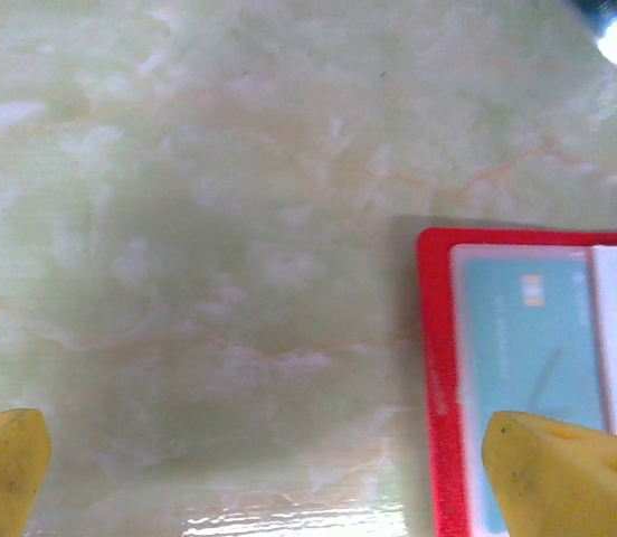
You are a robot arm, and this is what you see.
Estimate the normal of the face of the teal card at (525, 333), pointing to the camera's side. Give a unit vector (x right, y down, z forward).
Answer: x=0.33, y=-0.13, z=-0.93
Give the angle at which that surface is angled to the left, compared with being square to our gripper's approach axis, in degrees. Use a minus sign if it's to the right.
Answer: -17
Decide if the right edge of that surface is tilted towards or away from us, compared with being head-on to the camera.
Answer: away from us
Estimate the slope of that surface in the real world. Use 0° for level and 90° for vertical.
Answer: 3 deg
